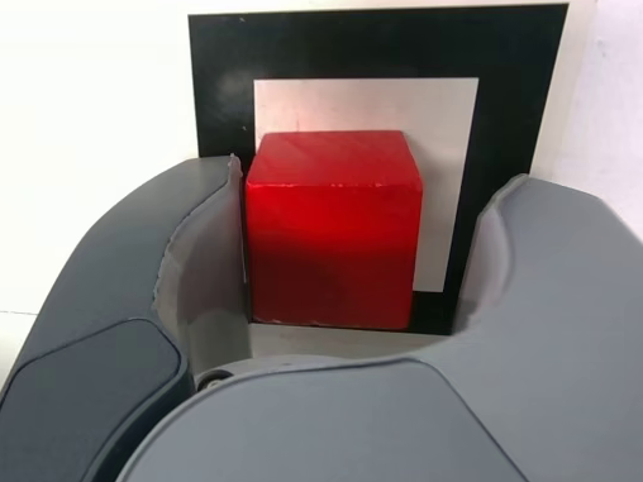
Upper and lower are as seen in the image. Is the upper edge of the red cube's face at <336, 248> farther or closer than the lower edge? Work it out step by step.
Normal (right, down, forward): (0.00, 0.41, -0.91)
Result: Closer.

